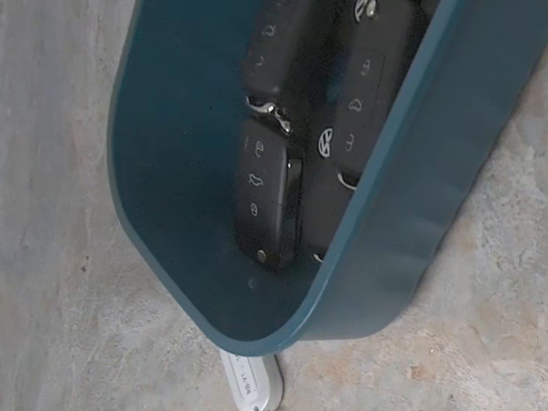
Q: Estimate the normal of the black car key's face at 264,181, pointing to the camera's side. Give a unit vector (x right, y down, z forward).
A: [-0.72, -0.09, -0.69]
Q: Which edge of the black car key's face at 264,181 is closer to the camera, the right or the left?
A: right
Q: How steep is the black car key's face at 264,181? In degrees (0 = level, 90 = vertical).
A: 10°
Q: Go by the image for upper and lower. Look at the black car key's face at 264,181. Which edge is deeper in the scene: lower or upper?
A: upper
